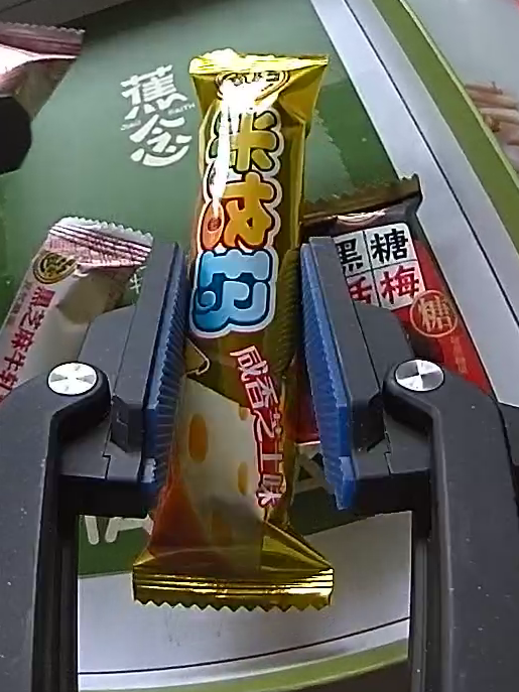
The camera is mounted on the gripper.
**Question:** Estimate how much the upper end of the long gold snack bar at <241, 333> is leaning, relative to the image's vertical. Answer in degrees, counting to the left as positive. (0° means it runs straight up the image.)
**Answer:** -4

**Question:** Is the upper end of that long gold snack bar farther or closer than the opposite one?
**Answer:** Farther.

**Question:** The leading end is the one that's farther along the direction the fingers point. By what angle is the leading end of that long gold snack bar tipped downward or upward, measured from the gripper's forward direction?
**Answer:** Up by 39°.

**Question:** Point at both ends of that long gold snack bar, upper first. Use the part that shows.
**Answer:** <260, 51> and <218, 609>

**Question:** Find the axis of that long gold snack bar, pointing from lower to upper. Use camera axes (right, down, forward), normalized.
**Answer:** [0.06, -0.97, 0.23]

